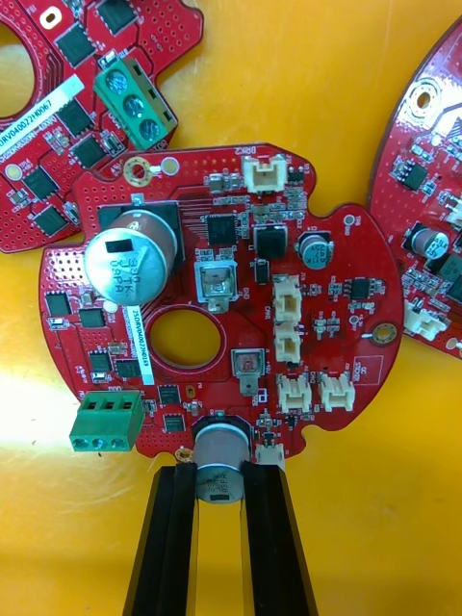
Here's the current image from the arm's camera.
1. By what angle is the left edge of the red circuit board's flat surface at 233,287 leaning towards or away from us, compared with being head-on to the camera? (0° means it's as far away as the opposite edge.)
0 degrees
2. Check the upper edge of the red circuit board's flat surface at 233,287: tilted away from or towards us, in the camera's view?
towards
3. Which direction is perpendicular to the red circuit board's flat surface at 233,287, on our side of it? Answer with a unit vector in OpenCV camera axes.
x=-0.01, y=0.44, z=-0.90
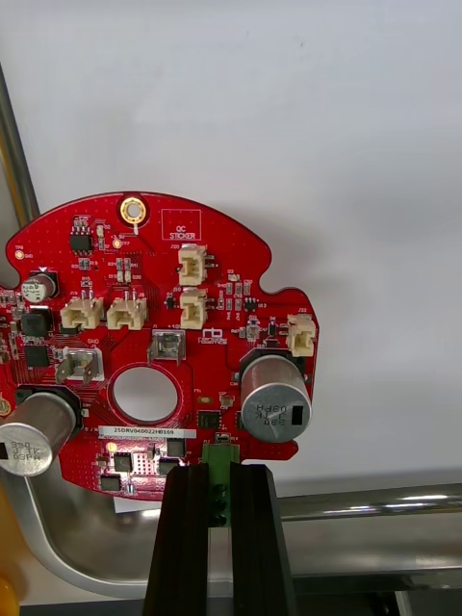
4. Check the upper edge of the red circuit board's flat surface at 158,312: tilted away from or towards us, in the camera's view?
towards
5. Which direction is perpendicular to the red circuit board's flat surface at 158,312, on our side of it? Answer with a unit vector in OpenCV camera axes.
x=0.02, y=0.32, z=-0.95
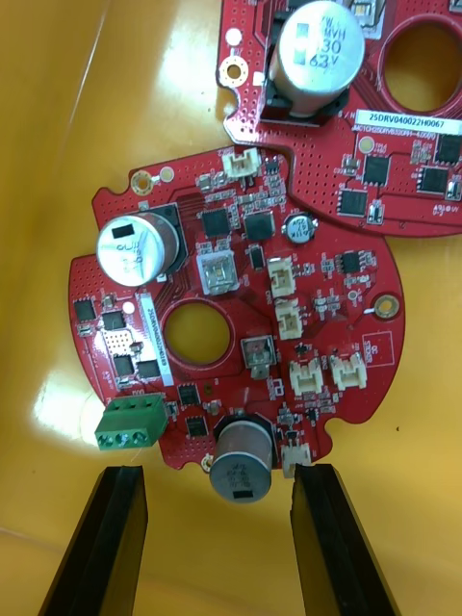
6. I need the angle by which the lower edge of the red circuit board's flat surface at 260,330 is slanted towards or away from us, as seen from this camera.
21 degrees away
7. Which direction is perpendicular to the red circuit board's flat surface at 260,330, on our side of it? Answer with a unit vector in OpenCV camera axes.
x=-0.11, y=0.30, z=-0.95
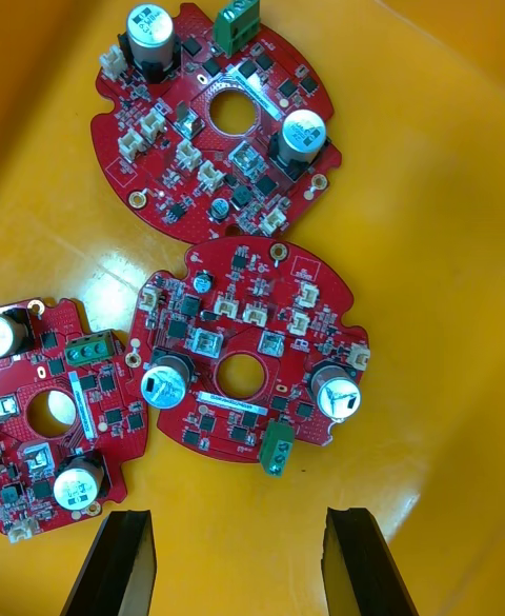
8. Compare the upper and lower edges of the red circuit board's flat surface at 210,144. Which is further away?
upper
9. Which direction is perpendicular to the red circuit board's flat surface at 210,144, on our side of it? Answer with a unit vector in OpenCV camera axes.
x=0.14, y=-0.09, z=-0.99
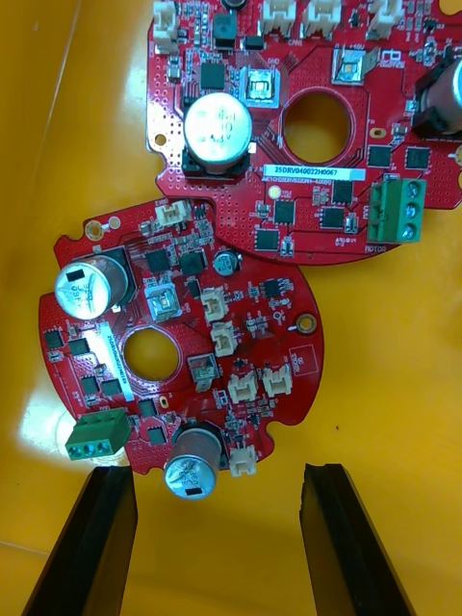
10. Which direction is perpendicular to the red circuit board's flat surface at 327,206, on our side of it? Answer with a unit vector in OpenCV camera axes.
x=0.06, y=0.17, z=-0.98
